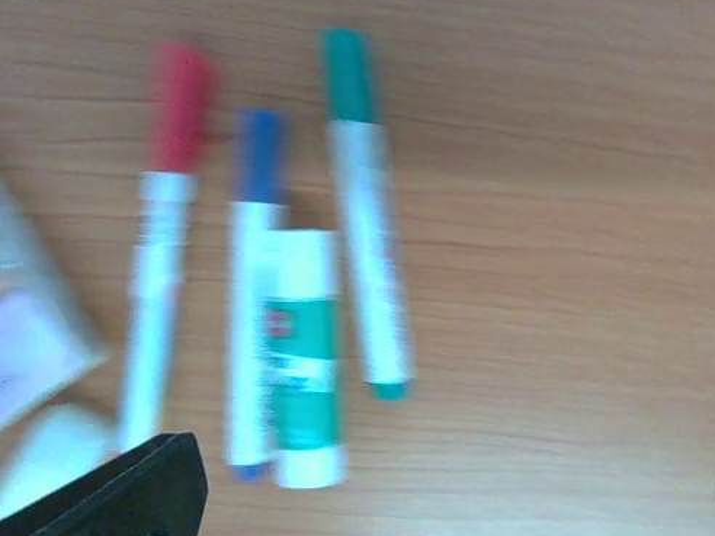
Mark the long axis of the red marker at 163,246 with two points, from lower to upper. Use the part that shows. 135,450 and 191,45
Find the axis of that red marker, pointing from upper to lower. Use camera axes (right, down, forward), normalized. [-0.14, 0.99, 0.06]
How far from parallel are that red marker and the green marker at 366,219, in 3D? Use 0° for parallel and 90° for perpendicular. 17 degrees.
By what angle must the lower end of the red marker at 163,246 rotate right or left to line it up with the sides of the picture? Turn it right by 8 degrees.
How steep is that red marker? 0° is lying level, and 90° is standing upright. 0 degrees.
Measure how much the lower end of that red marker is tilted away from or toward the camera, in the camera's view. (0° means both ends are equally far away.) Away by 4 degrees.
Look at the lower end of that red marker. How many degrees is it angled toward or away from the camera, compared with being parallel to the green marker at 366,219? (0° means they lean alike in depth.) Away by 7 degrees.
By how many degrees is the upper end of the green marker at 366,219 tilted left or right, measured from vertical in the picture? Left by 8 degrees.
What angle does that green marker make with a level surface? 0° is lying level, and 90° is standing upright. 0 degrees.
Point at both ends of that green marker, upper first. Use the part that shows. 339,27 and 392,400
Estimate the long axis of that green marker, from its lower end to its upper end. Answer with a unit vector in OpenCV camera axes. [-0.14, -0.99, -0.02]
